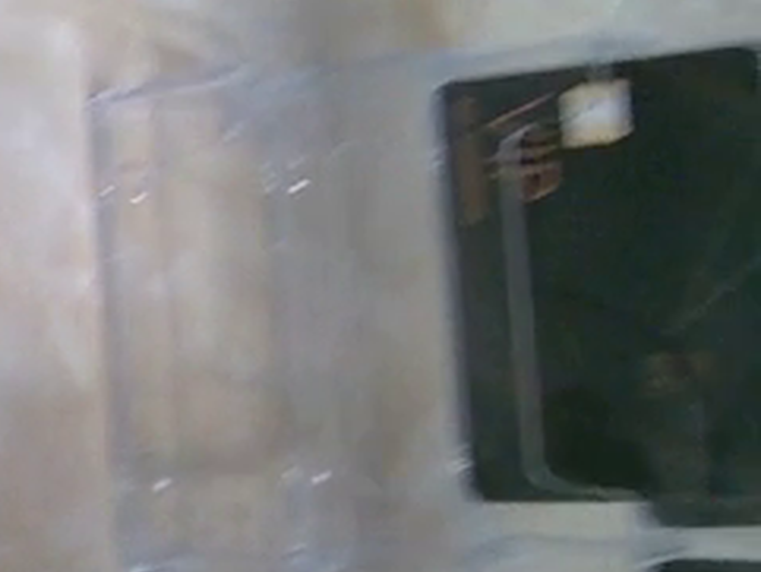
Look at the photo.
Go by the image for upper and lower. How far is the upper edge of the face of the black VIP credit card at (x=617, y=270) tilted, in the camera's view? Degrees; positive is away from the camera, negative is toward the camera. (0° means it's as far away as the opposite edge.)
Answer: 0
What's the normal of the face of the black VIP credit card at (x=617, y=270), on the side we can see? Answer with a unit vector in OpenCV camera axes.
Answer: x=0.04, y=0.00, z=-1.00
